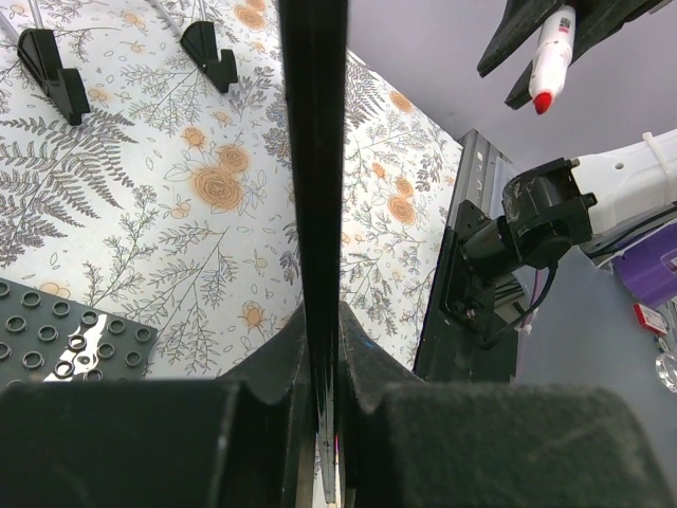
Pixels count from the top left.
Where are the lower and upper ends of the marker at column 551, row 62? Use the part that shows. column 539, row 113 and column 566, row 5
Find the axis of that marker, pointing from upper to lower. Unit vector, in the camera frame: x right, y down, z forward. x=-0.41, y=0.69, z=-0.60
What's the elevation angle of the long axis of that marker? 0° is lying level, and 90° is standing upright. 6°
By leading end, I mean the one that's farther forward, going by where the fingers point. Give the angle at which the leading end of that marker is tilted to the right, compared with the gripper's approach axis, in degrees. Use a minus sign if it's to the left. 25
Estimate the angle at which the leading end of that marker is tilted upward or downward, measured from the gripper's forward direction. 1° down
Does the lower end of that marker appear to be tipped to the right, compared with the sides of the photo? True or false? False
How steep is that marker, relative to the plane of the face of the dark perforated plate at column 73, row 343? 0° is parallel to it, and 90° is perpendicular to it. 6°
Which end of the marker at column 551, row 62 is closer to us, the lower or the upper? Lower
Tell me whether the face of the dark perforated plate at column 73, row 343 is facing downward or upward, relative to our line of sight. Up
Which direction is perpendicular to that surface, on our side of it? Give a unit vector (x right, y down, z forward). x=0.53, y=-0.47, z=-0.71
